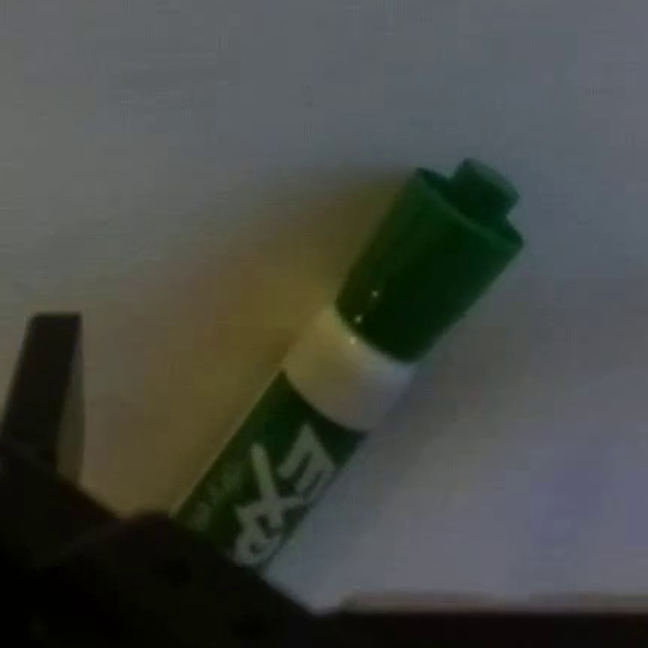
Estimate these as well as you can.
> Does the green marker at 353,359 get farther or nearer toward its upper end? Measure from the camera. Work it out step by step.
Ends: upper 497,172; lower 209,546
Axis, lower to upper (right, down, forward): [0.55, -0.74, -0.37]
Result: Nearer
